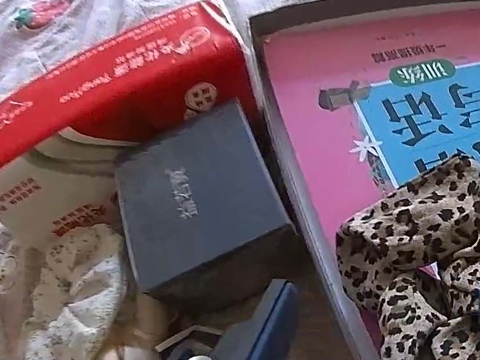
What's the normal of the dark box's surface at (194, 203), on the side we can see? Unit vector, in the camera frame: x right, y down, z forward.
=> [-0.27, -0.45, -0.85]
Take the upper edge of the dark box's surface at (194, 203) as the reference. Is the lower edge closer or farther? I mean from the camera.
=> closer
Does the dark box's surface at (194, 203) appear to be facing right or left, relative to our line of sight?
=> left
